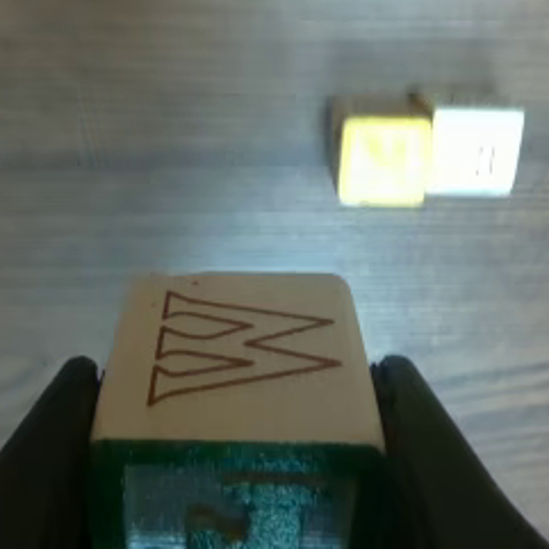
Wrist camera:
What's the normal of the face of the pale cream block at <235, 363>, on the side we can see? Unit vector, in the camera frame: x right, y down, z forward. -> x=0.04, y=-0.86, z=-0.51
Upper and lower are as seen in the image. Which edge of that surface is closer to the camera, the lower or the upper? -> the lower edge
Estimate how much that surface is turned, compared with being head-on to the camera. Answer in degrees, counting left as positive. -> -1
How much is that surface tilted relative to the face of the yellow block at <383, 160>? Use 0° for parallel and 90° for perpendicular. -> 89 degrees
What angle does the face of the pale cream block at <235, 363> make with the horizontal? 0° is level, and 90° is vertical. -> 89 degrees
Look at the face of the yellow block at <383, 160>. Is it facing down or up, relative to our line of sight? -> down
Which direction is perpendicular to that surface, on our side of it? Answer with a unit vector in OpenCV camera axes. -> x=0.04, y=0.50, z=-0.87
